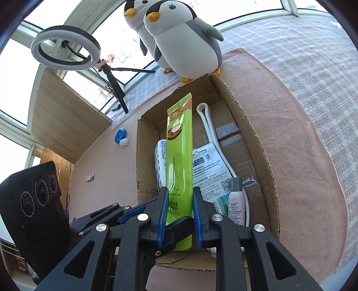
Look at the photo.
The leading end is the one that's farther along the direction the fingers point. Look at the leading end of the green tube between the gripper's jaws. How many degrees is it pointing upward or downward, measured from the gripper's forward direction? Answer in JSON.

{"direction": "up", "degrees": 58}

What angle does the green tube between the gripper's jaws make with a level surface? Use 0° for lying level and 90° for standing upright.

5 deg.

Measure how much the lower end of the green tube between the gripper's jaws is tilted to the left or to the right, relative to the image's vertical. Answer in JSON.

{"direction": "none", "degrees": 0}

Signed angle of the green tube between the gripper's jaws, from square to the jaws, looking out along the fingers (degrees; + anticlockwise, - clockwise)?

1

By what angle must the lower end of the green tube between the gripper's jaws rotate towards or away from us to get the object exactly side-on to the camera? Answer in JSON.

{"turn": "away", "degrees": 19}

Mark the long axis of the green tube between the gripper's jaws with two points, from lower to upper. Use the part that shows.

(x=179, y=224) and (x=178, y=92)

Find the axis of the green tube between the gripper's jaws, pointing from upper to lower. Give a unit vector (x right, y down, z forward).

[0.01, 0.94, -0.35]

